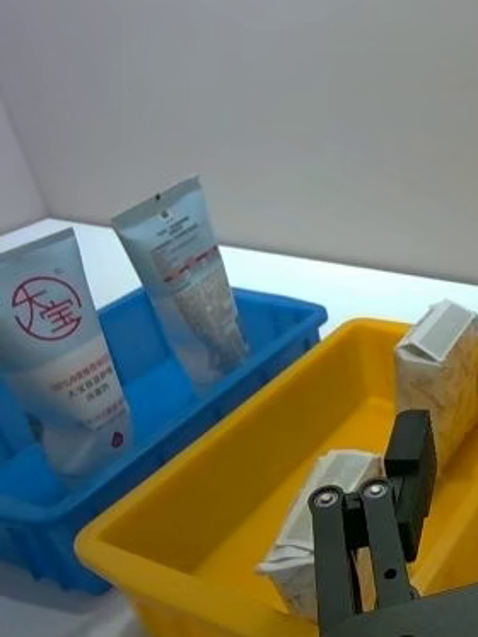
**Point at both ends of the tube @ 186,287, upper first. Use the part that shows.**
150,184 and 222,384

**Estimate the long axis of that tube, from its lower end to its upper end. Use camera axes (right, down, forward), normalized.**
[-0.21, -0.76, -0.61]

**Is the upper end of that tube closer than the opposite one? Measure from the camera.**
Yes.

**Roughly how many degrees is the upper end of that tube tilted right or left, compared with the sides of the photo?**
Left by 20 deg.

